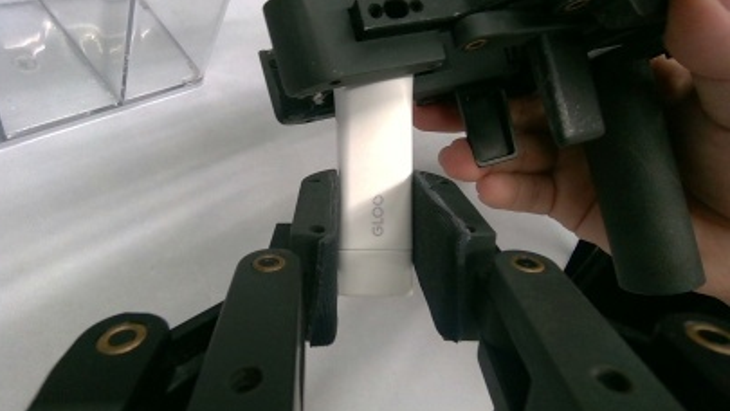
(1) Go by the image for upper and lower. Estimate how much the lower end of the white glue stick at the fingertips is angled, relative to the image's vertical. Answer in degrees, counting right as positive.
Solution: 1
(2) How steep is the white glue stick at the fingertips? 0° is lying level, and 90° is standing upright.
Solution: 29 deg
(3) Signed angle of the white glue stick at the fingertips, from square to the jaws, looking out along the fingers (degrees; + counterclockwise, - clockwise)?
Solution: 1
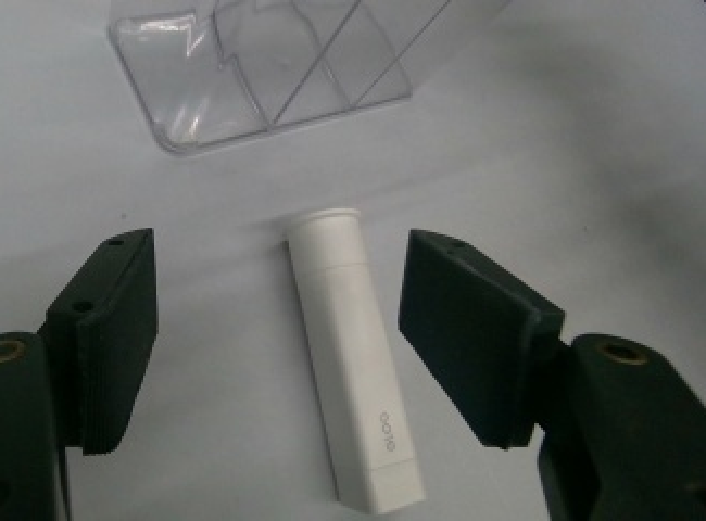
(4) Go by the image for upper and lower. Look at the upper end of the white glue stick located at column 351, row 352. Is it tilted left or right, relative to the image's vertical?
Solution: left
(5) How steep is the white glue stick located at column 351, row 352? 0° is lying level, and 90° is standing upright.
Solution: 1 deg
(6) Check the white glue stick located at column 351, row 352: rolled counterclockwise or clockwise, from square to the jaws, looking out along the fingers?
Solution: counterclockwise
